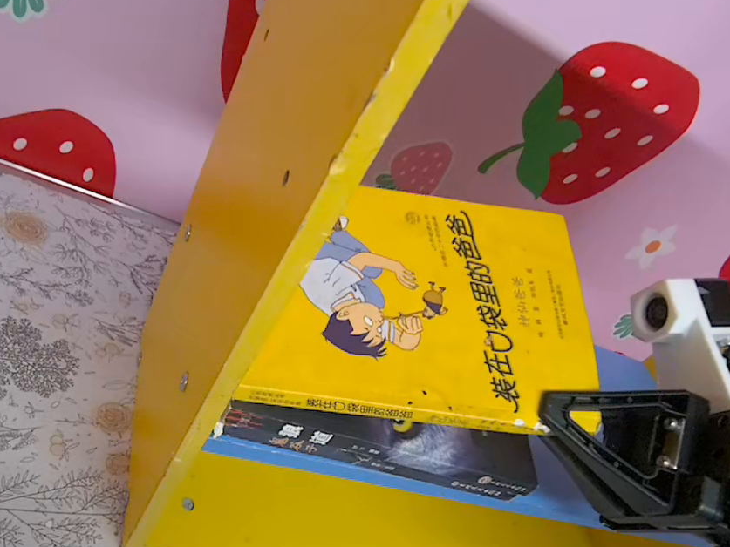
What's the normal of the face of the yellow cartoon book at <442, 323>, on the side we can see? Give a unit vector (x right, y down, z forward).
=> x=0.23, y=-0.62, z=-0.75
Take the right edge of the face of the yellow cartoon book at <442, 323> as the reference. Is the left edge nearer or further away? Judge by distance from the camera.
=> nearer
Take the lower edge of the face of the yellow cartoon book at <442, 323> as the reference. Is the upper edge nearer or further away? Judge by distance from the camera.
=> further away
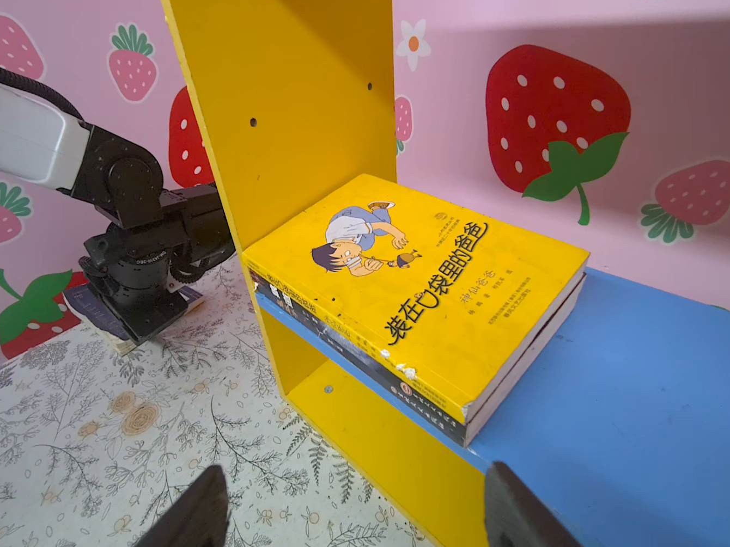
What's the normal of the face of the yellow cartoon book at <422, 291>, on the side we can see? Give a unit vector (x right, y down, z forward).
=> x=-0.13, y=-0.78, z=-0.61
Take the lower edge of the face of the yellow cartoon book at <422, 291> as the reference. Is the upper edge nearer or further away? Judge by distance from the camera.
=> further away
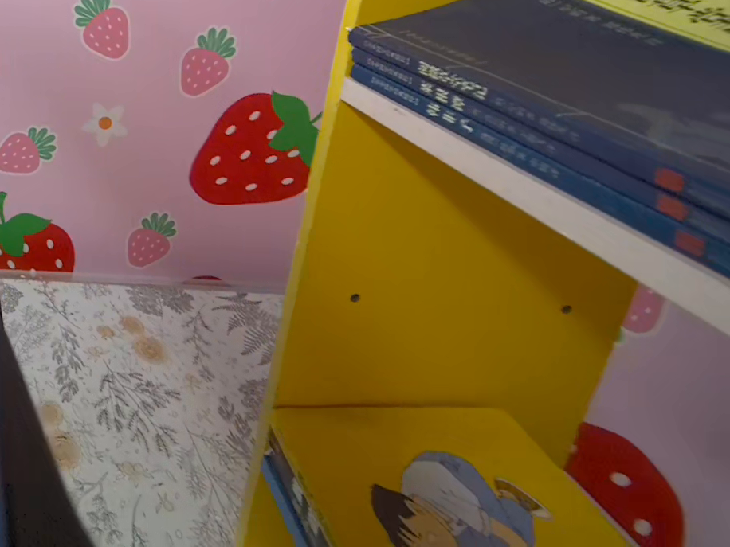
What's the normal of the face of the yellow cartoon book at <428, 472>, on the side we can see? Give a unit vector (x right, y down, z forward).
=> x=0.19, y=-0.79, z=-0.59
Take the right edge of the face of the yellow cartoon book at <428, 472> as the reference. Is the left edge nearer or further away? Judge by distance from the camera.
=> nearer
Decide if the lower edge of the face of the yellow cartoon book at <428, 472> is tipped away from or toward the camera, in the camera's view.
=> toward
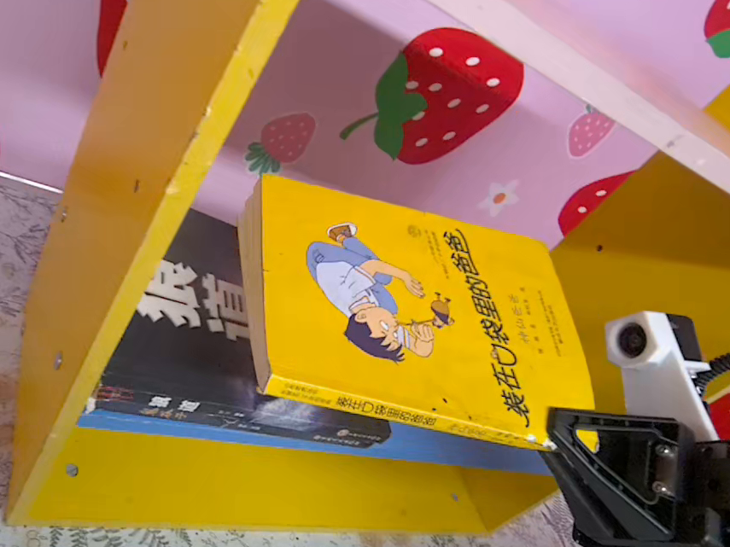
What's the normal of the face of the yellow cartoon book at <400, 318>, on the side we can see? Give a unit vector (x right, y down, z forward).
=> x=0.42, y=-0.57, z=-0.71
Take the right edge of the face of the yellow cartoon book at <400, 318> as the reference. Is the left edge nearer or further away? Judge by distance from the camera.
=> nearer
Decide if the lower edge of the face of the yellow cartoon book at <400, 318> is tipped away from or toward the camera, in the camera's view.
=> toward
